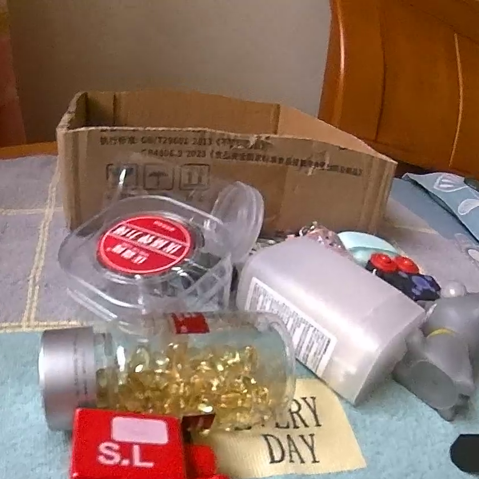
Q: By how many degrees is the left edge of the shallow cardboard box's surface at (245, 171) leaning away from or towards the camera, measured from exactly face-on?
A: 19° towards the camera.
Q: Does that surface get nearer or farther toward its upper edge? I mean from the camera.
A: Nearer.
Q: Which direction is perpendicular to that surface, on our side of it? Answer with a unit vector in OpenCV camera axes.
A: [0.28, 0.46, -0.84]
